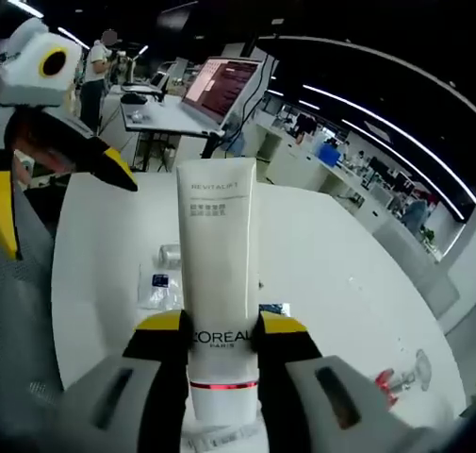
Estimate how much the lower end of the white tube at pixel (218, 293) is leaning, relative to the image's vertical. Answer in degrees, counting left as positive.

-1

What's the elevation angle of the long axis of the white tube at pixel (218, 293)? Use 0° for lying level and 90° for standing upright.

38°

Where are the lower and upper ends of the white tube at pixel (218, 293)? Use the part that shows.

(222, 425) and (216, 158)

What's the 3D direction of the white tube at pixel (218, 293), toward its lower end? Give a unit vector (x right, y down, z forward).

[0.03, 0.98, -0.18]

